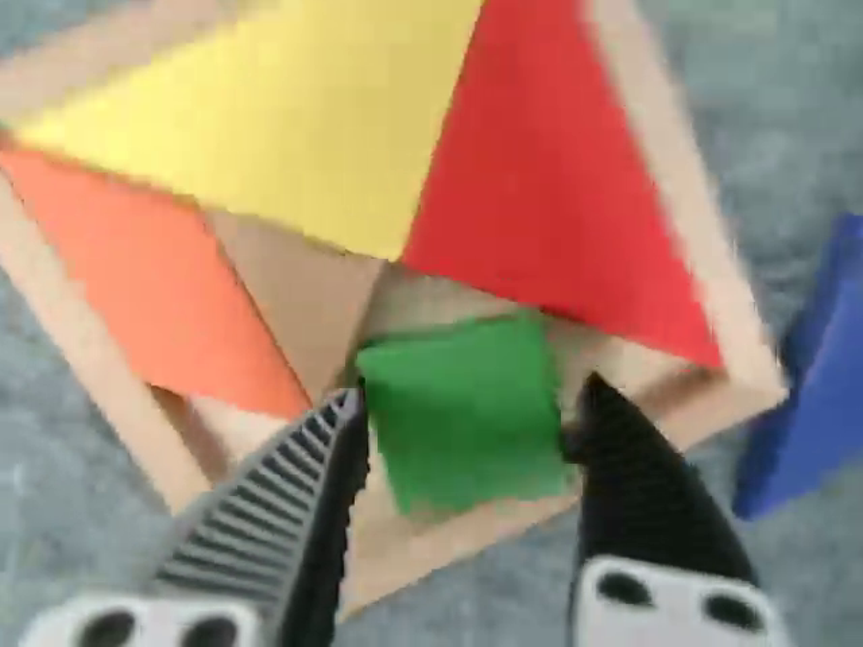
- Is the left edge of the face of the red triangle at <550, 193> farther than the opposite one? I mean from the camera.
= No
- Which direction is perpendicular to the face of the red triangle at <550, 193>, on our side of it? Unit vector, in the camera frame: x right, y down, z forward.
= x=0.09, y=0.29, z=-0.95
